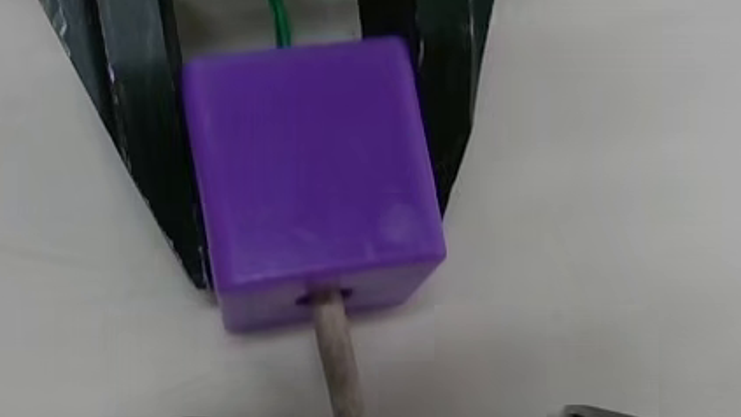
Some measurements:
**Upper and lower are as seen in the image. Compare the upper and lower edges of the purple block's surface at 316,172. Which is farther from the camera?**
The upper edge

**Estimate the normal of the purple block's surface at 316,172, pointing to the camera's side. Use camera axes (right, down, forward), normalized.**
x=0.14, y=-0.34, z=-0.93

